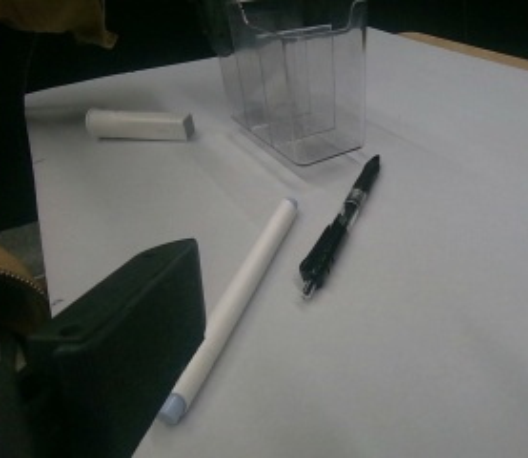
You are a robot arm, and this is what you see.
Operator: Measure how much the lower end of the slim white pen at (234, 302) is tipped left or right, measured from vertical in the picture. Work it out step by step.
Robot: Ends: lower (167, 422); upper (291, 199)
Result: Left by 29 deg
